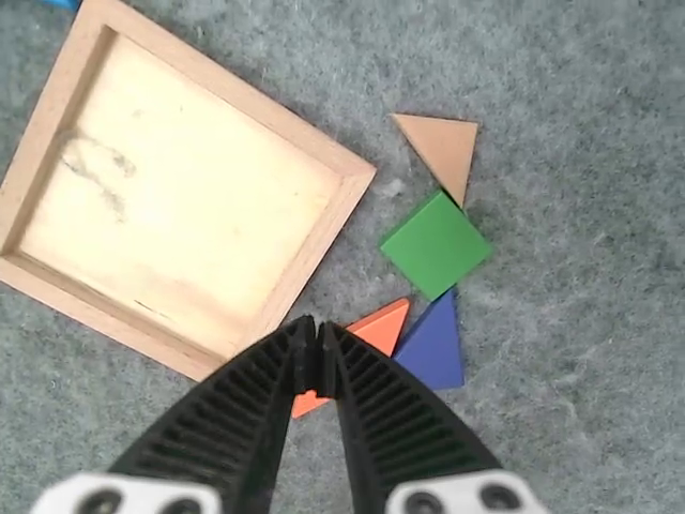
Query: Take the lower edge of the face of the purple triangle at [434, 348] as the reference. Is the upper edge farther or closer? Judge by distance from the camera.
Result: closer
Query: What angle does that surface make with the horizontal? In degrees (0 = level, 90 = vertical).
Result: 4°
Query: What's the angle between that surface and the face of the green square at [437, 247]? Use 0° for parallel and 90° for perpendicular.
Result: 5°
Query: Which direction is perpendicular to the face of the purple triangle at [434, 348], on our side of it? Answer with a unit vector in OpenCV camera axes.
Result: [0.04, 0.21, -0.98]
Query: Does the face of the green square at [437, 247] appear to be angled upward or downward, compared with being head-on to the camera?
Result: down
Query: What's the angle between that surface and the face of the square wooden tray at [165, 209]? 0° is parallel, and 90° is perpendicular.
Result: 1°
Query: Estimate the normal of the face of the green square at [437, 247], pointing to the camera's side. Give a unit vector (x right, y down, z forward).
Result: [0.04, 0.29, -0.96]
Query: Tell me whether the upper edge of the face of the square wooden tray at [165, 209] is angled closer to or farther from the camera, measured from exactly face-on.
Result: closer
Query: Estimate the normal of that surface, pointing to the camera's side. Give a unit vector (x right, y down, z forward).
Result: [0.05, 0.28, -0.96]
